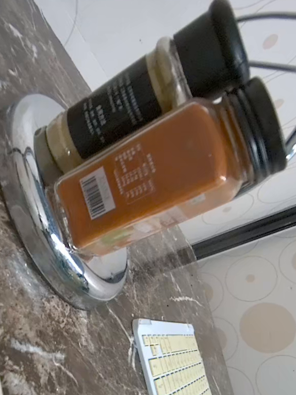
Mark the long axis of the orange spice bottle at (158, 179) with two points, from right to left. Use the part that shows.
(277, 117) and (64, 228)
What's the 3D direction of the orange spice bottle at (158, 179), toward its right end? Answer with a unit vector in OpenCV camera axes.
x=0.91, y=-0.41, z=-0.12
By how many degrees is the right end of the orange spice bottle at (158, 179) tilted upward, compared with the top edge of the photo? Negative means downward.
28
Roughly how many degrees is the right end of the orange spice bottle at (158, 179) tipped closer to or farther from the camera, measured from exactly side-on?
5° closer to the camera
